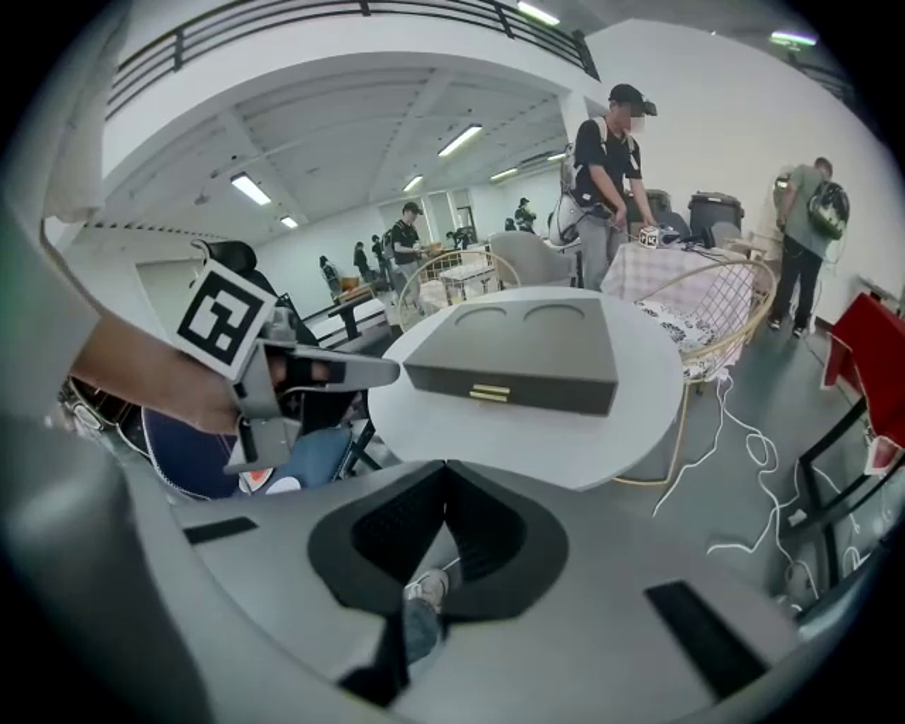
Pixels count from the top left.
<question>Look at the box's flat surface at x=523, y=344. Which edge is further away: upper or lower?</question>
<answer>The upper edge</answer>
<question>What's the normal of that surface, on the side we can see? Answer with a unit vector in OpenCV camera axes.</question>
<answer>x=-0.25, y=-0.80, z=-0.55</answer>
